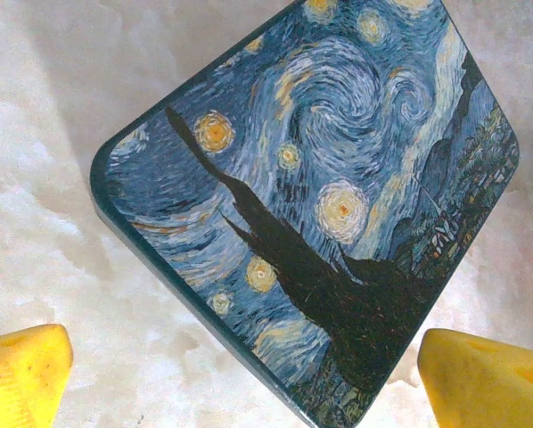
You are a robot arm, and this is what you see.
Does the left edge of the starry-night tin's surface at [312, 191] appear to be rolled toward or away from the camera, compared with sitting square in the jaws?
toward

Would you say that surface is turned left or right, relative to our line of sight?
right

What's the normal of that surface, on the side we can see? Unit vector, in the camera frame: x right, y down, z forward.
(0.47, -0.07, -0.88)

